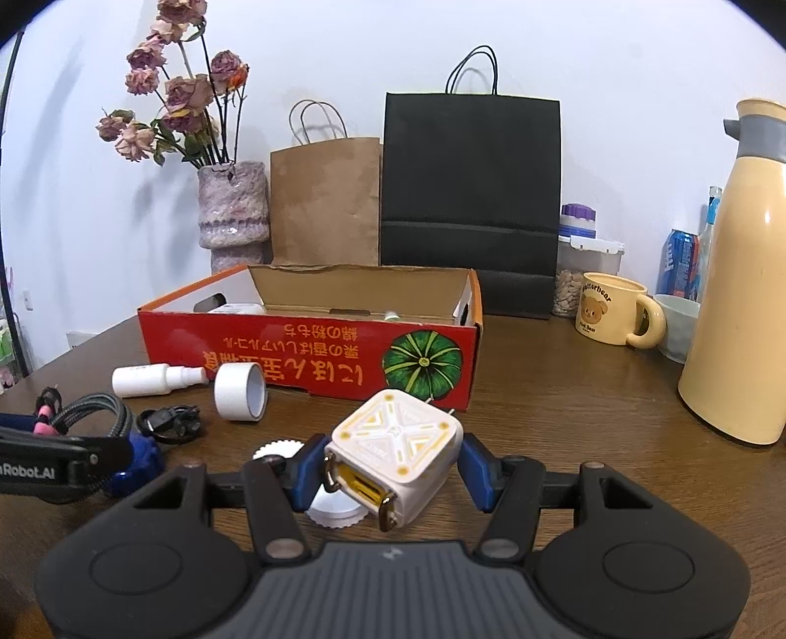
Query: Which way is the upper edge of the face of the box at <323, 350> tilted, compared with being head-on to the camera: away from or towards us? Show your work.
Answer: Normal (right, down, forward): [-0.18, 0.36, -0.92]
Result: Towards us
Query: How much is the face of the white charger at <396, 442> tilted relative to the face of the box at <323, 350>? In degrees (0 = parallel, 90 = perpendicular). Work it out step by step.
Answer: Normal (right, down, forward): [-0.01, -0.86, -0.51]
Other normal: [-0.18, 0.36, -0.92]
Result: 80 degrees
